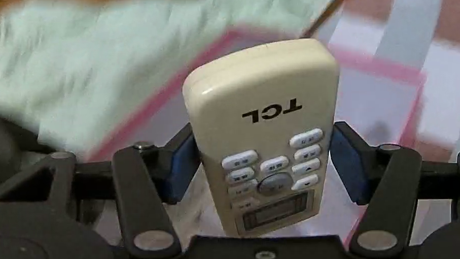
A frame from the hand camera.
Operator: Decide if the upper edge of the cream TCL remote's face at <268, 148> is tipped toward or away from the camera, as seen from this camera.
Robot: Toward
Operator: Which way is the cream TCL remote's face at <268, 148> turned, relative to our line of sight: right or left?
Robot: Right
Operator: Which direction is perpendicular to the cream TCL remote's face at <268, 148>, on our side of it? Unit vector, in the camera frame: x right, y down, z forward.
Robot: [0.19, 0.64, -0.74]
